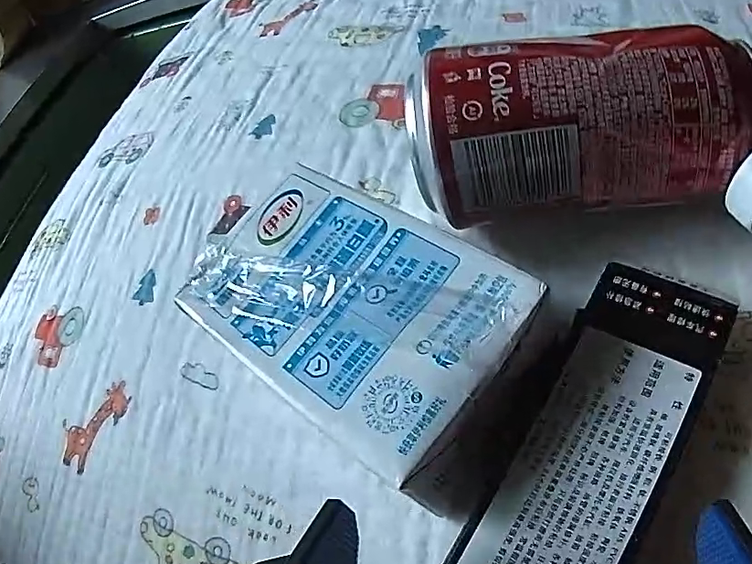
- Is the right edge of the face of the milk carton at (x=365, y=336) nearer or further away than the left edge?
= Nearer.
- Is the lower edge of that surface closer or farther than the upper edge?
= Closer.
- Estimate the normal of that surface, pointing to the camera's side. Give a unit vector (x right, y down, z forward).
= x=-0.34, y=-0.55, z=-0.76
